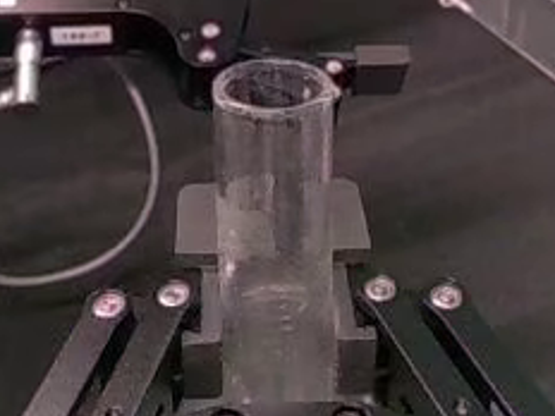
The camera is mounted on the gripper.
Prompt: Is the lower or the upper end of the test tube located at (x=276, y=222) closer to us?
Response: Upper.

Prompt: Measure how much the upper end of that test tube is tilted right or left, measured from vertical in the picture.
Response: 1° left.

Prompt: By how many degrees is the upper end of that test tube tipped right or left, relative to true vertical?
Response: 2° right.

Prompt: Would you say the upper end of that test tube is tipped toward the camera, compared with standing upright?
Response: Nope.

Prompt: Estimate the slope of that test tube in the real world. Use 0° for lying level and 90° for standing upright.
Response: 67°.

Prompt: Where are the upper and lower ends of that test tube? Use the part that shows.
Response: (x=274, y=61) and (x=279, y=402)

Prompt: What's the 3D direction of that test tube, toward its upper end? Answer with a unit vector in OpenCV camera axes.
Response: x=0.00, y=-0.93, z=-0.37

